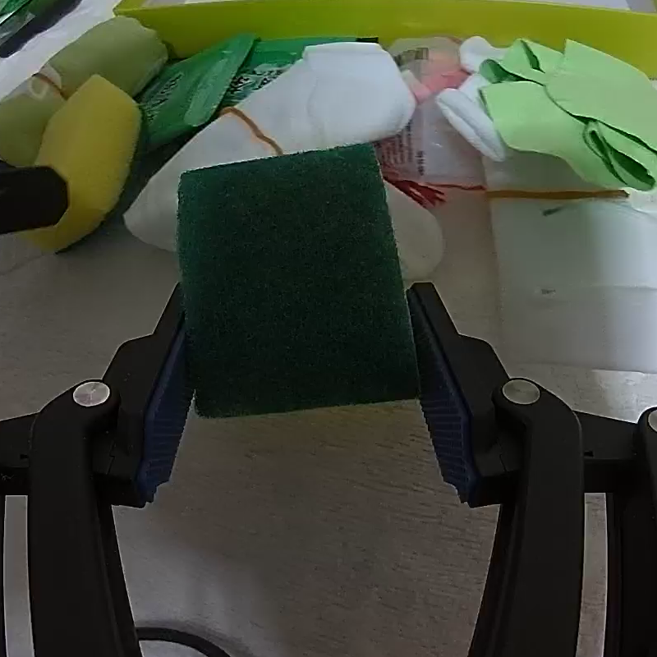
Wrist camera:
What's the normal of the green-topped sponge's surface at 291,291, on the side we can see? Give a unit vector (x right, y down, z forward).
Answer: (-0.07, -0.08, -0.99)
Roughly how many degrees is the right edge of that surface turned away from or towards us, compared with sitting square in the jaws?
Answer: 7° towards.
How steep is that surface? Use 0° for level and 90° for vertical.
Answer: 22°.
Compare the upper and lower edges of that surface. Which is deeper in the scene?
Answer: Upper.
